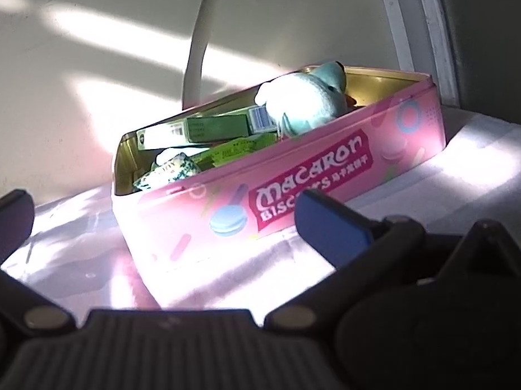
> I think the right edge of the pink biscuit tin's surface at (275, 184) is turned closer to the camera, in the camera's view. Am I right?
no
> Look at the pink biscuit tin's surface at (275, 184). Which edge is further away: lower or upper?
lower
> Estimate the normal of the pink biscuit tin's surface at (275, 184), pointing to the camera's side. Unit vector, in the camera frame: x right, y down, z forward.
[0.29, 0.32, -0.90]
